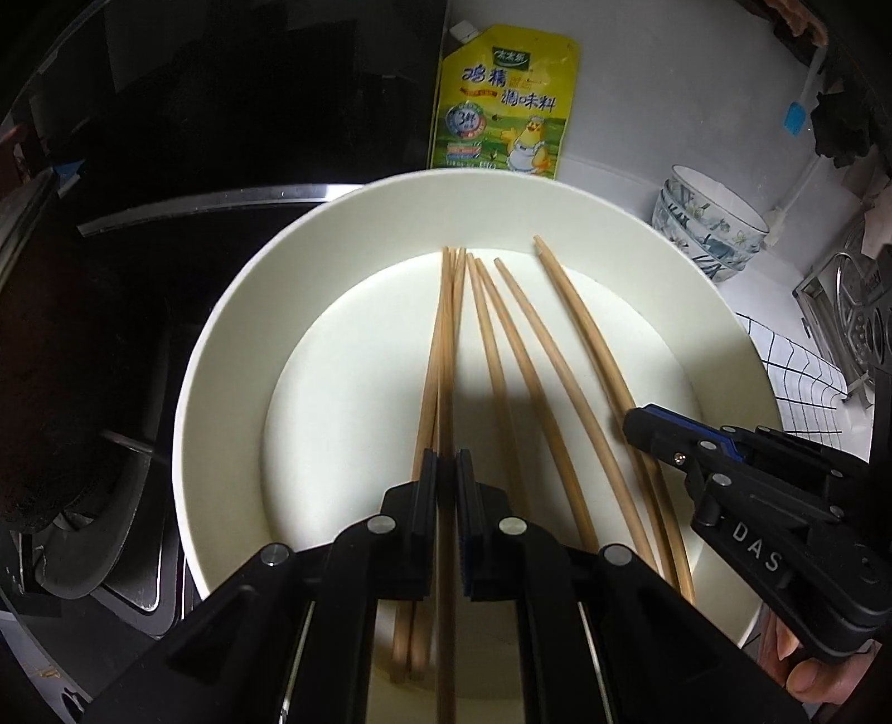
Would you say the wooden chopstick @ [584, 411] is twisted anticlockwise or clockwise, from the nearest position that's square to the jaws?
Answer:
Anticlockwise
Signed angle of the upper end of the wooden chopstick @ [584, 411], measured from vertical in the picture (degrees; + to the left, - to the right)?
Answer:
26
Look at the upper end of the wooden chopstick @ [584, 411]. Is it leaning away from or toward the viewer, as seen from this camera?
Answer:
Away
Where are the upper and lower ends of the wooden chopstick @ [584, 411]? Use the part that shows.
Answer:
[497, 258] and [652, 571]
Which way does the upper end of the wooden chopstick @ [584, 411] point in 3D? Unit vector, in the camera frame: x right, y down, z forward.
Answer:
x=-0.35, y=-0.84, z=0.42
